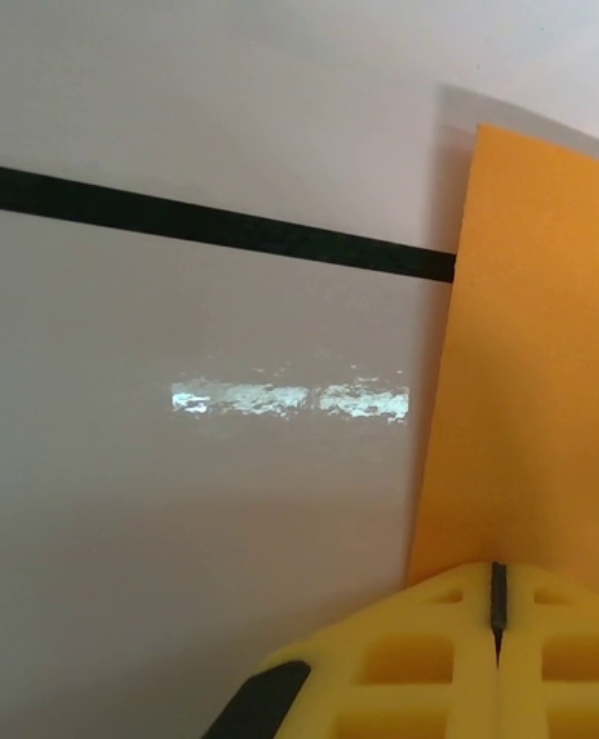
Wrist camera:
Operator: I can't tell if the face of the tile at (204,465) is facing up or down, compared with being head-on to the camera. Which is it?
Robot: down
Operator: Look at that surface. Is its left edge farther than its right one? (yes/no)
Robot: no
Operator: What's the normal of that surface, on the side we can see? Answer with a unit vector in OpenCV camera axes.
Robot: [0.28, 0.12, -0.95]
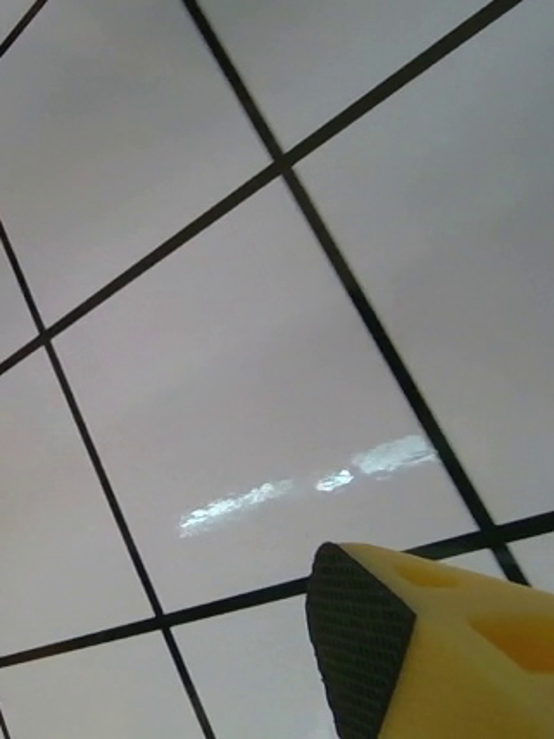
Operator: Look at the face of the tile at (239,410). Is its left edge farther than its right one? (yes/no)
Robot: yes
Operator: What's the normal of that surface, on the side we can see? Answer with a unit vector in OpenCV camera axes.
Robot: [-0.42, 0.10, -0.90]
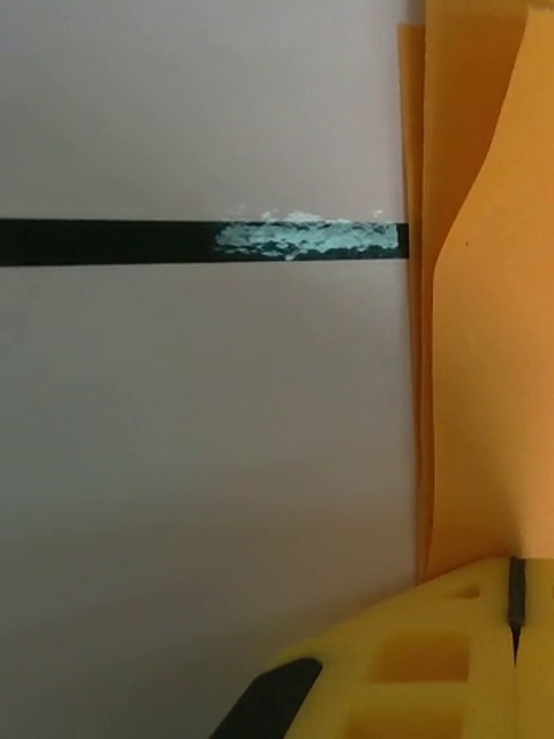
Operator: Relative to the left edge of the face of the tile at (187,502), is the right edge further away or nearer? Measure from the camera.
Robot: further away
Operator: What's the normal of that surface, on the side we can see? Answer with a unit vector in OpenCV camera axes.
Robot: [0.24, 0.25, -0.94]
